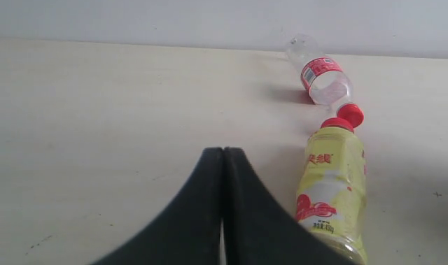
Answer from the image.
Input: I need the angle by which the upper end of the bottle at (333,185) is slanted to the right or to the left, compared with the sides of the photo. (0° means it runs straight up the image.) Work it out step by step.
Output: Ends: upper (336,117); lower (330,260)
Result: To the right by 3°
